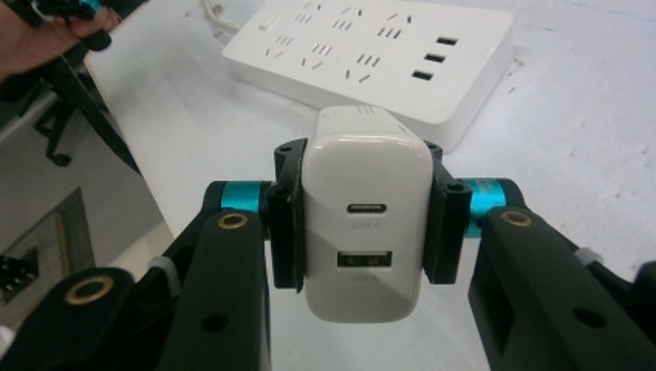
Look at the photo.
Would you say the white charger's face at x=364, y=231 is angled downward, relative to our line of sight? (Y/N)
Y
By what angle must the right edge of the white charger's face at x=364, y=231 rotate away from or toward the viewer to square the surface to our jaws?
Turn it away from the viewer by 2°
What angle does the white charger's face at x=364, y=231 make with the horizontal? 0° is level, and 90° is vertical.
50°
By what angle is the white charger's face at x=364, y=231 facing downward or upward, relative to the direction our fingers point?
Up by 1°
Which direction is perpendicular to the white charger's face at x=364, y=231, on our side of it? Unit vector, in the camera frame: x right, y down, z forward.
x=-0.03, y=0.30, z=-0.95
